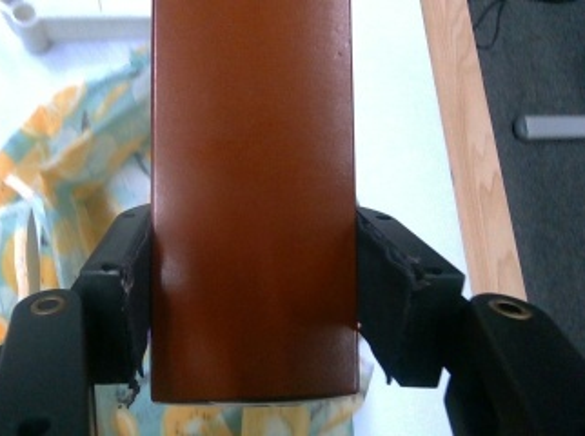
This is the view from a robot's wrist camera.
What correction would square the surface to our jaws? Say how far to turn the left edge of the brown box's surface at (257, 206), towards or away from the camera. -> 0°.
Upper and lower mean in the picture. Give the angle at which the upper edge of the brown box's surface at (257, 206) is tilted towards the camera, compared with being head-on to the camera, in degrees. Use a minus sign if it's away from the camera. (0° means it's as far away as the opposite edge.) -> -6
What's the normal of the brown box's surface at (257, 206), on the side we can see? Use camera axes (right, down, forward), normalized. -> (0.21, -0.07, -0.98)
